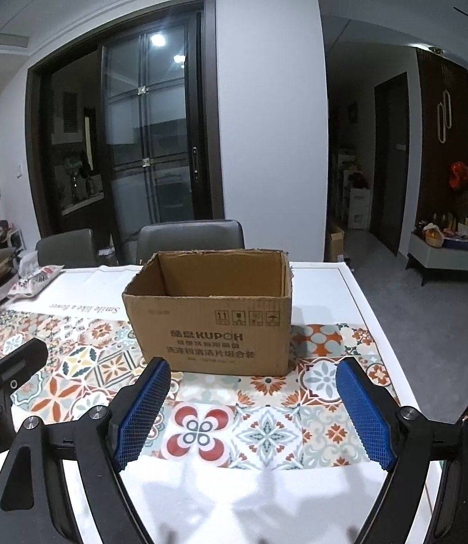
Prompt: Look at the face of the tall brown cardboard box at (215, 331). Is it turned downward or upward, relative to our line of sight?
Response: Down

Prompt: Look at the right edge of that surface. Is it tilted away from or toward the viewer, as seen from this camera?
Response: Toward

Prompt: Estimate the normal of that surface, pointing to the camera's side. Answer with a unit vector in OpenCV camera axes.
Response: [-0.14, 0.48, -0.86]

